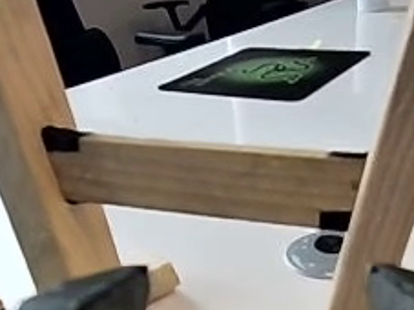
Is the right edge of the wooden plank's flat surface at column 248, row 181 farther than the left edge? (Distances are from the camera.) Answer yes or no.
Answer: No
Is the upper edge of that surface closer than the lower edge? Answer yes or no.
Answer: Yes
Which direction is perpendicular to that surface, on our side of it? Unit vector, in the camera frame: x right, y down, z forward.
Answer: [-0.39, 0.22, -0.89]
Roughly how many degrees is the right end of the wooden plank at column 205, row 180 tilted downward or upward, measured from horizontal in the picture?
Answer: Down by 6°
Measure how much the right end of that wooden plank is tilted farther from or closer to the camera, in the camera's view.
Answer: Closer by 23°
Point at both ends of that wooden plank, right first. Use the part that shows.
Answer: column 360, row 195 and column 43, row 164
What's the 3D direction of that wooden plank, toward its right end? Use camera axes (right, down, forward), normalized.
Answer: [0.93, 0.07, -0.37]
